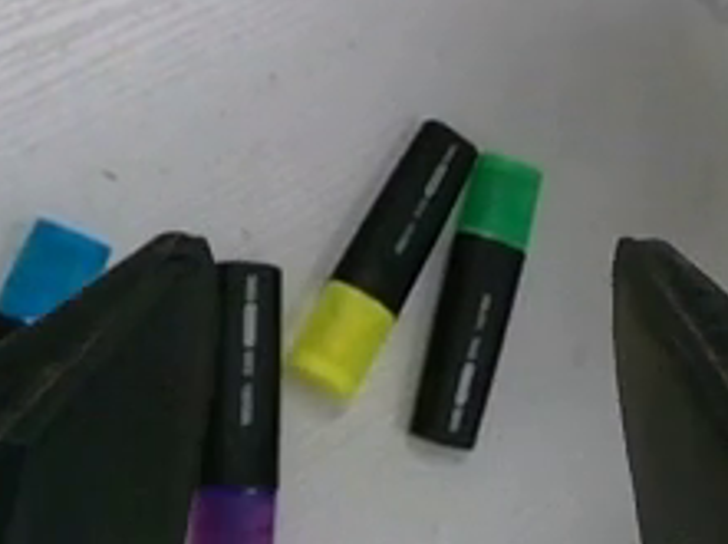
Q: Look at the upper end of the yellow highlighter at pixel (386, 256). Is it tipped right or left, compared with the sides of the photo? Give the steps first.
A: Ends: upper (455, 130); lower (315, 385)
Result: Right
